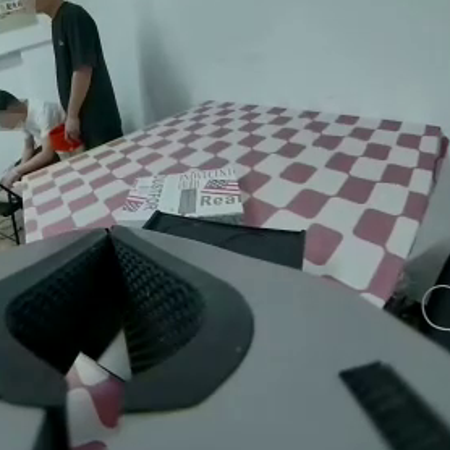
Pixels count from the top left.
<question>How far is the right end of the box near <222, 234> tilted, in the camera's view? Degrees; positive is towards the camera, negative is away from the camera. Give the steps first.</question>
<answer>Ends: right <305, 250>; left <146, 214>
Axis, left to right (right, down, forward): [0.94, 0.19, -0.29]
Result: 19</answer>
